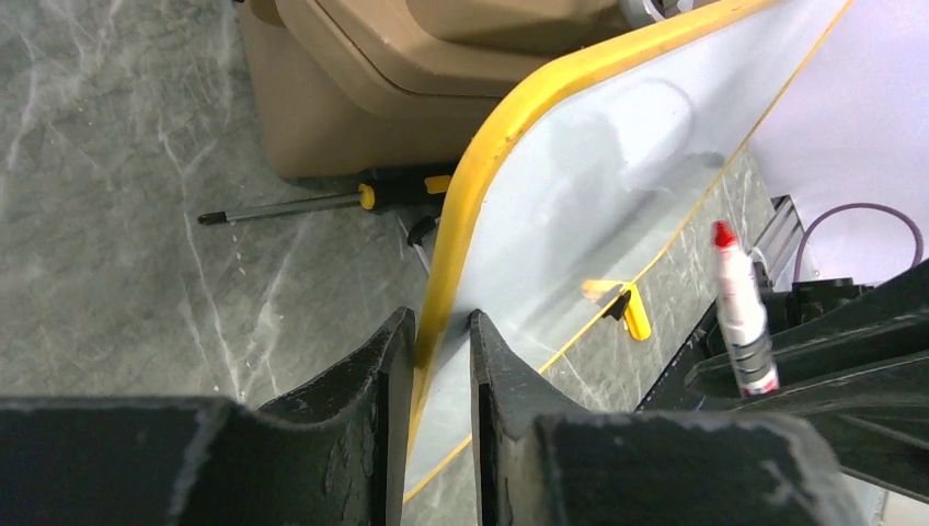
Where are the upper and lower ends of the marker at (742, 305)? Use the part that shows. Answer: (725, 220) and (759, 395)
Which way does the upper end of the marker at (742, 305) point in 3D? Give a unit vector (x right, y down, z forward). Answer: x=-0.48, y=-0.63, z=-0.61
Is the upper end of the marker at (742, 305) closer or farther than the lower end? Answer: closer
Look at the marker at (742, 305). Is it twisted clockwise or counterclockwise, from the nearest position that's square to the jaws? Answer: counterclockwise
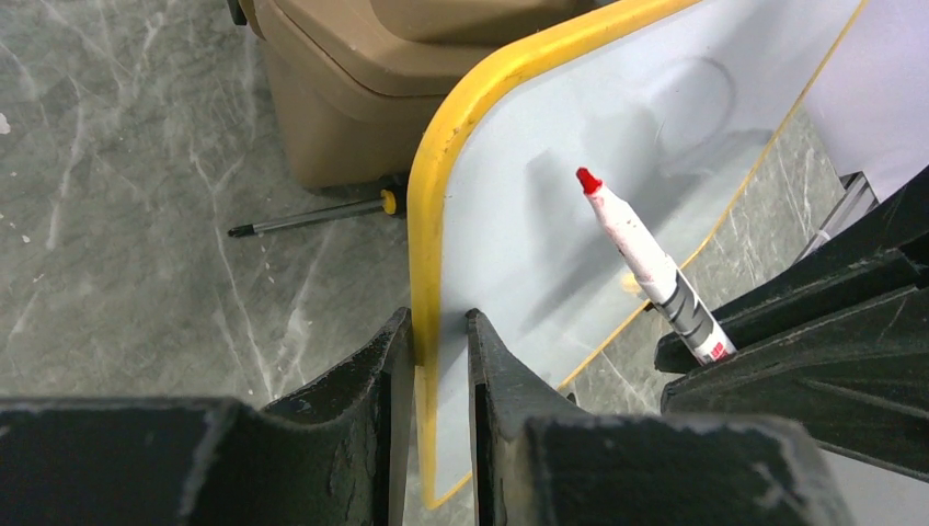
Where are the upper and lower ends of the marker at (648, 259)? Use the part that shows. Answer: (581, 166) and (721, 360)
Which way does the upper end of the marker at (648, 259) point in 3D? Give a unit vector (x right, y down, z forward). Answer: x=-0.64, y=-0.64, z=-0.44
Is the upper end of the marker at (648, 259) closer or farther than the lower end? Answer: closer
